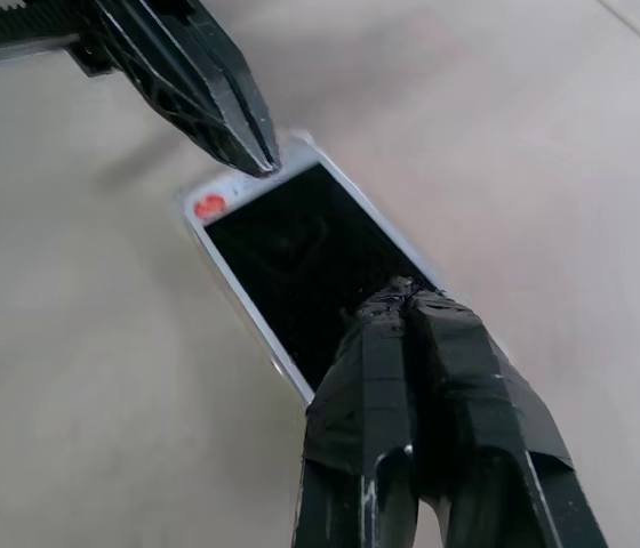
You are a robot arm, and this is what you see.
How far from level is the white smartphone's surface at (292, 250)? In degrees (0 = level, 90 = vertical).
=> 2 degrees
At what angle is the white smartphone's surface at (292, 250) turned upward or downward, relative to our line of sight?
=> up by 29 degrees
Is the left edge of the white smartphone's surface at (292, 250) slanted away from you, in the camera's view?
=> yes
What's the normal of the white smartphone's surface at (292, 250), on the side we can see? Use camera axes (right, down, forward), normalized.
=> x=-0.10, y=-0.43, z=-0.90
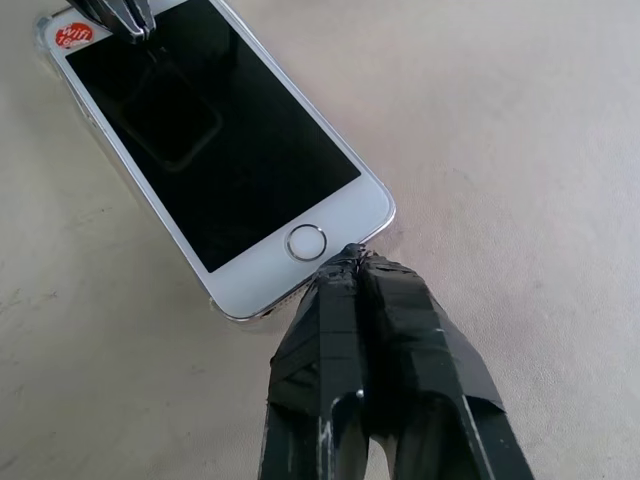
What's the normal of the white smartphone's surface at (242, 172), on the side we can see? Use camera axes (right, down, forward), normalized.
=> x=0.06, y=-0.33, z=-0.94
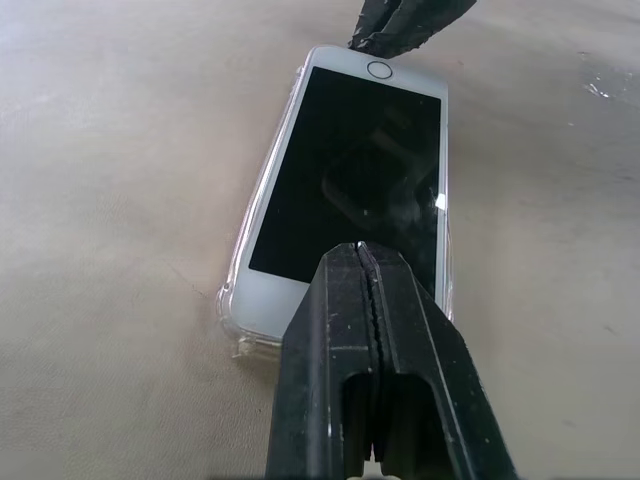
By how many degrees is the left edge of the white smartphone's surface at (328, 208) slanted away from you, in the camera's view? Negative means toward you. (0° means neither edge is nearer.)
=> -14
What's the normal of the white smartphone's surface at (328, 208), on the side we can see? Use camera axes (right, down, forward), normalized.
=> x=0.18, y=-0.51, z=-0.84
